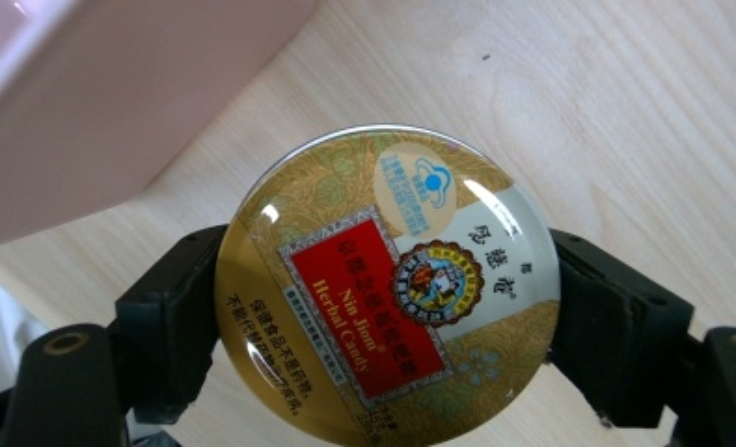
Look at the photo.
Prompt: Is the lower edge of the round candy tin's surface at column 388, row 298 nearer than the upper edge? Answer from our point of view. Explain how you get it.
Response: Normal (right, down, forward): [0.03, 0.19, -0.98]
Result: No.

